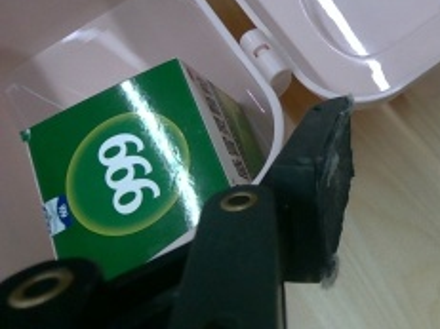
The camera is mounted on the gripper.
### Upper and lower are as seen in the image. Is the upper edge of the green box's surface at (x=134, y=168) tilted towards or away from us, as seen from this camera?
Away from us

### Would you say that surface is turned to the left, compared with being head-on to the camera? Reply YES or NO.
YES

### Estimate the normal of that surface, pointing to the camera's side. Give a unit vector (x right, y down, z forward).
x=-0.41, y=-0.19, z=-0.89

